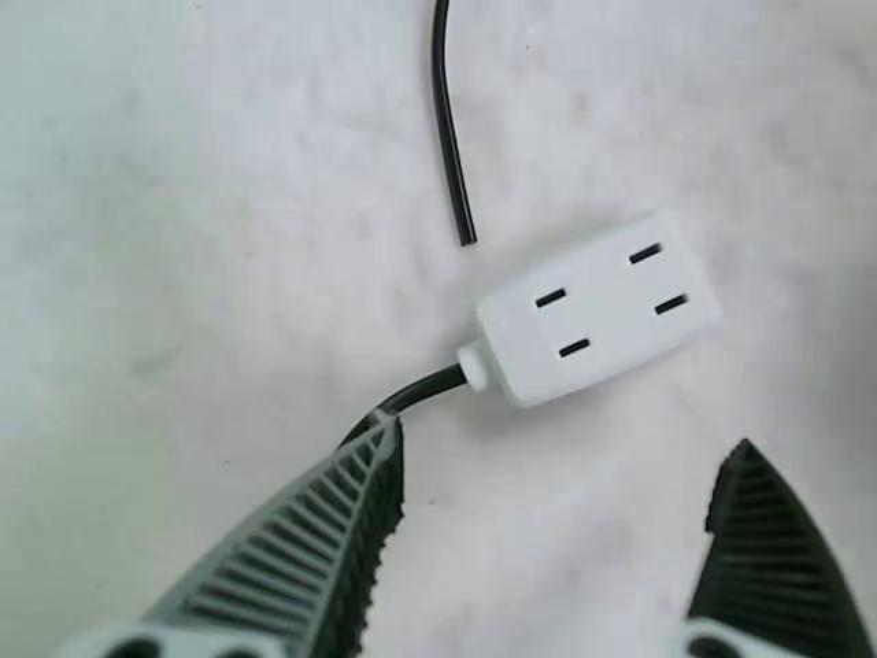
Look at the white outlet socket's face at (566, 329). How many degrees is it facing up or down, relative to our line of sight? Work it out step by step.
Normal (right, down, forward): x=-0.17, y=-0.05, z=-0.98
Result: 3 degrees up.
